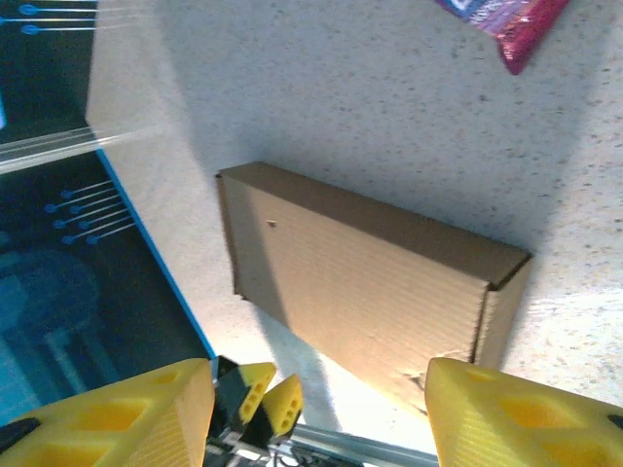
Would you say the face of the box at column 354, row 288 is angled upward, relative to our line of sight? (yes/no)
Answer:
No.
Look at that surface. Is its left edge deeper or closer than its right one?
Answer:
Deeper.
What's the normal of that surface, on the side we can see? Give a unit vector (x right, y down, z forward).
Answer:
(-0.70, 0.38, -0.60)
